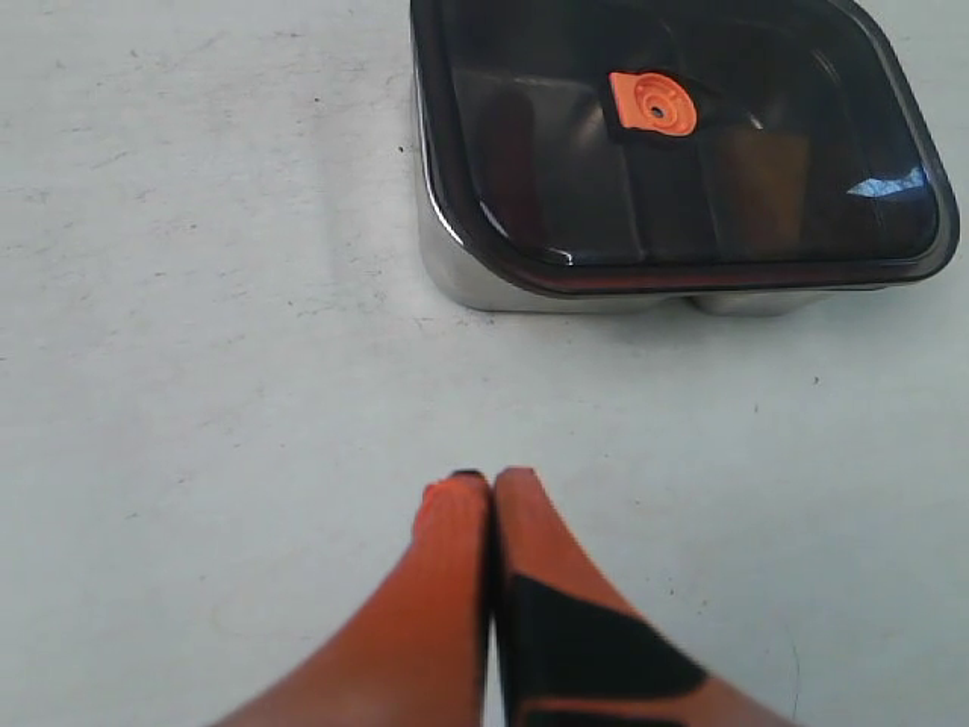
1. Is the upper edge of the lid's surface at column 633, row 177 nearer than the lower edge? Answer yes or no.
no
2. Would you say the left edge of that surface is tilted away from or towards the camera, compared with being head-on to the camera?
towards
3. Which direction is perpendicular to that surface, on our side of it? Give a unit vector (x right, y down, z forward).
x=0.30, y=-0.33, z=-0.89
